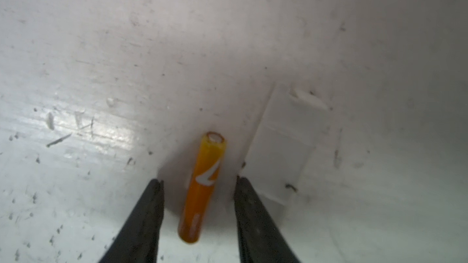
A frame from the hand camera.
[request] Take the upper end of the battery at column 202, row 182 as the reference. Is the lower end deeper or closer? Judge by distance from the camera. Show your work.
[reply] Ends: lower column 184, row 241; upper column 218, row 133
Axis, upper to lower (right, down, forward): [-0.32, 0.87, 0.37]
Result: Deeper.
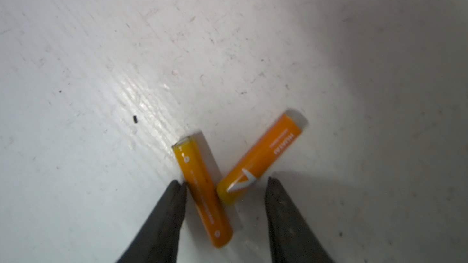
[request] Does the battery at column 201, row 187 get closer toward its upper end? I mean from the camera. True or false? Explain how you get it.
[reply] Ends: upper column 182, row 139; lower column 224, row 244
Axis, lower to upper (right, down, forward): [-0.40, -0.89, -0.24]
Result: True.
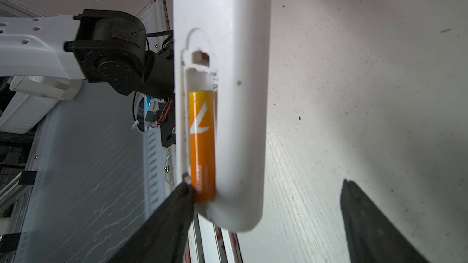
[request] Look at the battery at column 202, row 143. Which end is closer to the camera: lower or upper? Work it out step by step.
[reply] Ends: upper column 201, row 91; lower column 204, row 202
Axis, lower to upper (right, down, forward): [-0.04, -0.95, -0.31]
Result: The upper end.
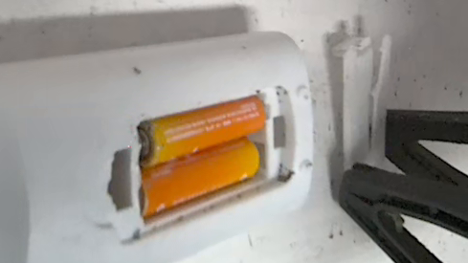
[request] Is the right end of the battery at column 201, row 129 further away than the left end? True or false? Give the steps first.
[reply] Ends: right column 266, row 109; left column 137, row 148
Axis, left to right (right, down, forward): [0.64, -0.19, 0.74]
Result: True.
